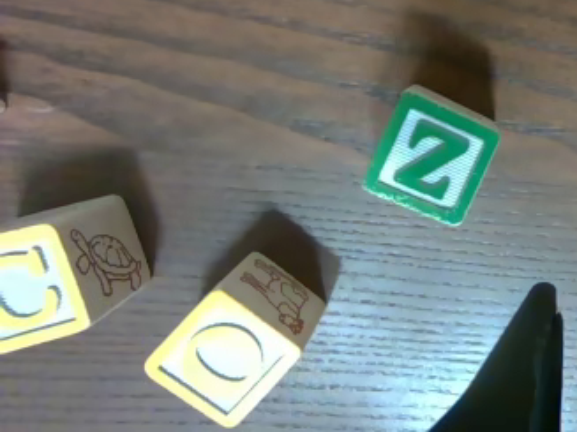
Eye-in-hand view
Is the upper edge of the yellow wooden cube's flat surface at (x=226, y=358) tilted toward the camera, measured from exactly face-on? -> Yep
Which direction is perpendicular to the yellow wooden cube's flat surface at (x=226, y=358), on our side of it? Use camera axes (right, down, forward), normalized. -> x=-0.26, y=0.26, z=-0.93
